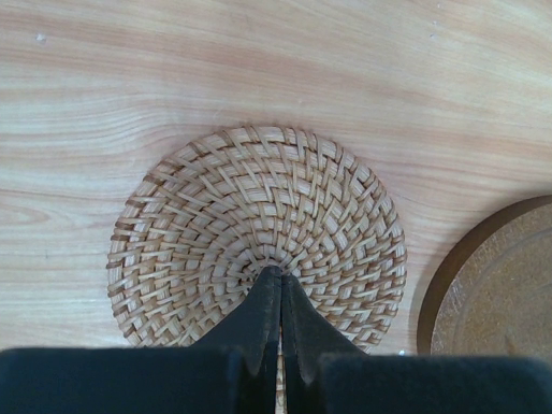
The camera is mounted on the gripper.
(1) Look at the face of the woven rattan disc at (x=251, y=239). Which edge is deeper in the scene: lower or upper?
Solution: The lower edge
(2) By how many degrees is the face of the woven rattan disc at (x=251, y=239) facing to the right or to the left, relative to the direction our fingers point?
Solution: To the right by 13°
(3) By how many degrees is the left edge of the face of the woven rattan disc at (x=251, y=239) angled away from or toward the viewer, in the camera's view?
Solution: Toward the viewer by 6°
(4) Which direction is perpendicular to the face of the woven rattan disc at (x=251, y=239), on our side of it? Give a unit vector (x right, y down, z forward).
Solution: x=0.15, y=0.20, z=-0.97
